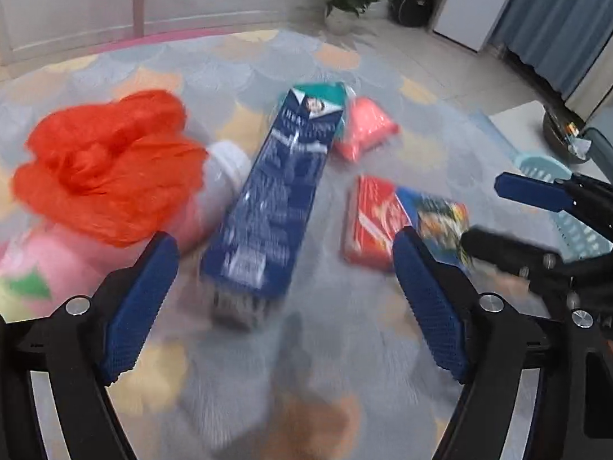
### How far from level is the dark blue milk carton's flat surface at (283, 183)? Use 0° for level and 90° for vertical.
1 degree

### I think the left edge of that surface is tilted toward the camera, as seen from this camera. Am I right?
yes

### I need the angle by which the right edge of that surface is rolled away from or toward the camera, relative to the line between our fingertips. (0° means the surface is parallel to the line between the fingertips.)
away by 11 degrees

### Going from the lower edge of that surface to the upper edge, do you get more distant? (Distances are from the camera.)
yes

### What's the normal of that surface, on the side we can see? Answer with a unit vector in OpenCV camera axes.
(0.25, -0.46, -0.85)

